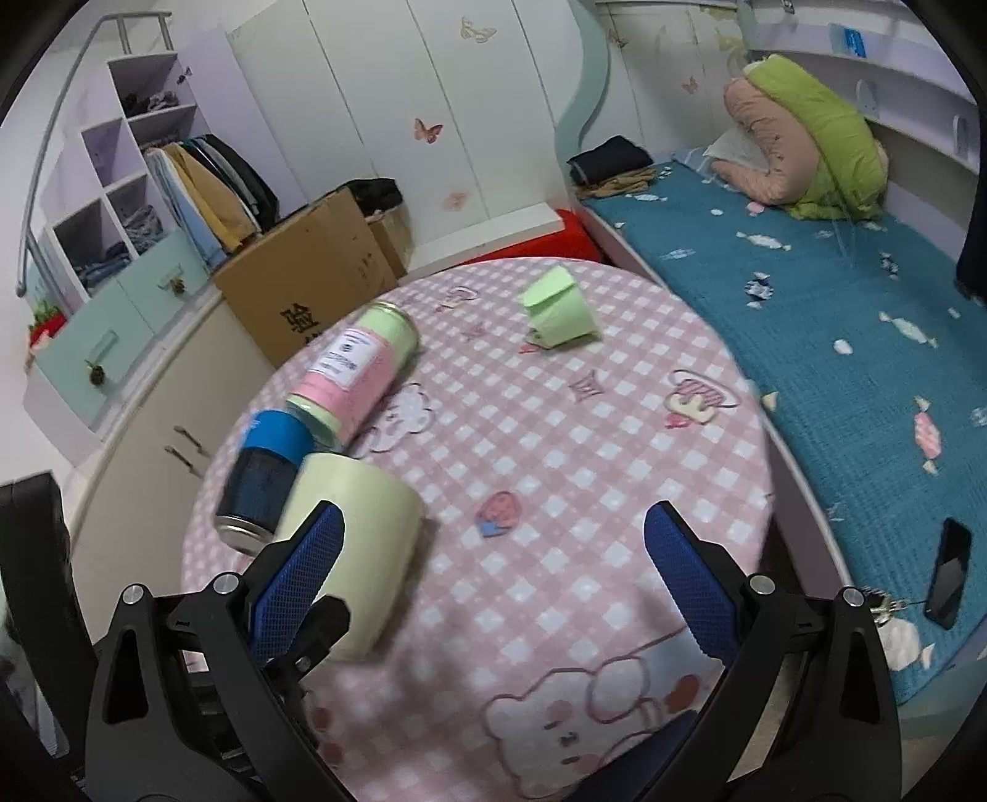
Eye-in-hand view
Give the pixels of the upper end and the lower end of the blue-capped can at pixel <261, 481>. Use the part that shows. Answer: <289, 413> and <238, 550>
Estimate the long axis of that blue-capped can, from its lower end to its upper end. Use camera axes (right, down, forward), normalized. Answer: [-0.01, -0.70, 0.71]
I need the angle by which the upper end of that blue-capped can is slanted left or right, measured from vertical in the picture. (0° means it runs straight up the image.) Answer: right by 20°
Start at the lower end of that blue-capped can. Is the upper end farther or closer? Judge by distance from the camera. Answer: farther
